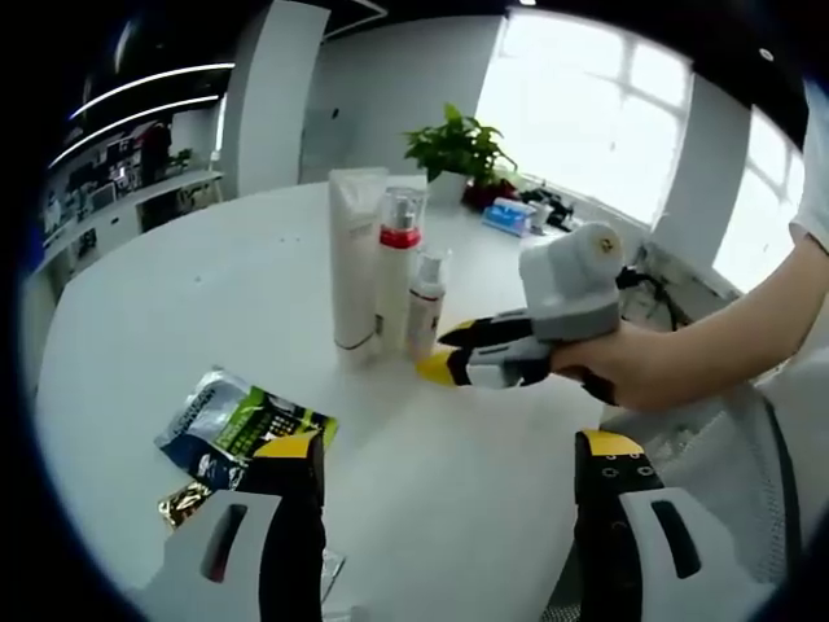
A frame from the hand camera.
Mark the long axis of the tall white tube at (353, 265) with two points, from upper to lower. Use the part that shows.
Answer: (361, 167) and (353, 363)
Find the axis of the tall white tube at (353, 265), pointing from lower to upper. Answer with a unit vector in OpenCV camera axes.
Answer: [0.13, -0.83, -0.55]
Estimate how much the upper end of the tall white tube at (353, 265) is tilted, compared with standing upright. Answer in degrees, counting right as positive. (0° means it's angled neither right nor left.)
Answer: 0
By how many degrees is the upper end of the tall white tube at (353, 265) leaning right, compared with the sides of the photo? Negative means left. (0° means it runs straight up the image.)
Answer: 2
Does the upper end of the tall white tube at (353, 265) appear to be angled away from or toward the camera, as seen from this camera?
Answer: toward
